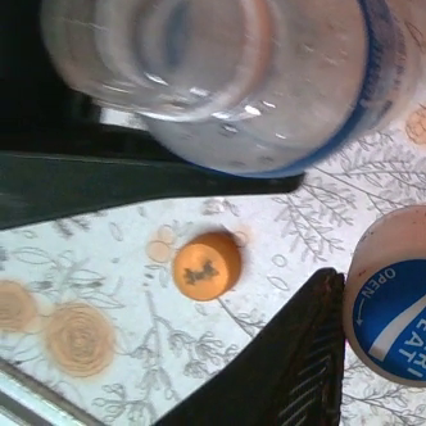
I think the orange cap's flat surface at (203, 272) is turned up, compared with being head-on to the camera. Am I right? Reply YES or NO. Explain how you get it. Normal (right, down, forward): (-0.40, 0.17, -0.90)
Result: NO
